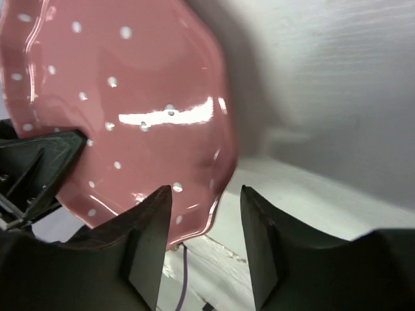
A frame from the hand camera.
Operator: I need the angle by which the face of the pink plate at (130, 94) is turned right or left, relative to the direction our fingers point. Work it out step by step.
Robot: Normal (right, down, forward): x=-0.45, y=0.41, z=-0.79
Fingers: x=0.00, y=-0.76, z=0.65
Result: left by 28°
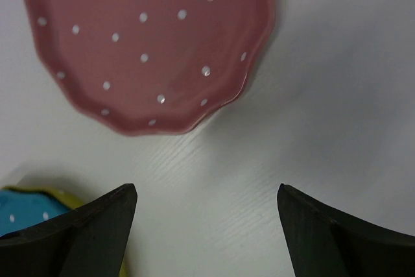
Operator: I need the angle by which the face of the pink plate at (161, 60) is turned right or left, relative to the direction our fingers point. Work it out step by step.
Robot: Normal (right, down, forward): x=-0.24, y=0.16, z=-0.96
Fingers: x=0.00, y=-0.71, z=0.70
Result: left by 16°
